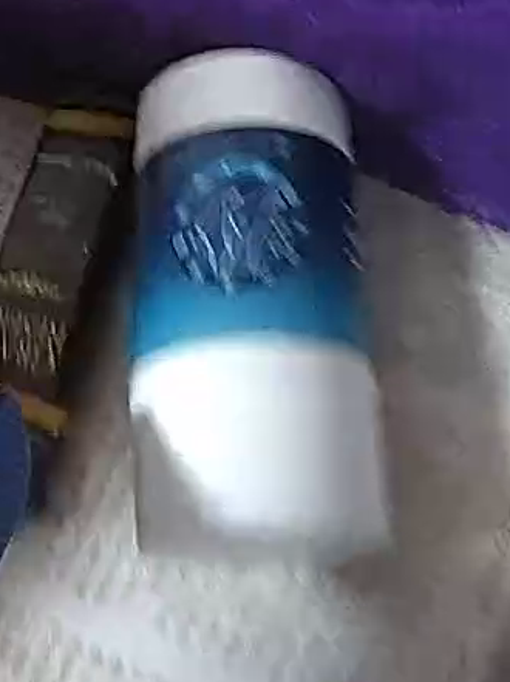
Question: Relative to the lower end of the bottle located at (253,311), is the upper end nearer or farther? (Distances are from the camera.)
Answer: farther

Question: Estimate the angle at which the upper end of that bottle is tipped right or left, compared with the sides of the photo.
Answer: left by 3°

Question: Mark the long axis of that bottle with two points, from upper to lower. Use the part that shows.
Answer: (242,48) and (269,572)

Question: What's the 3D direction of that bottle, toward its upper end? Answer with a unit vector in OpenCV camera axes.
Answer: x=-0.05, y=-0.94, z=0.33

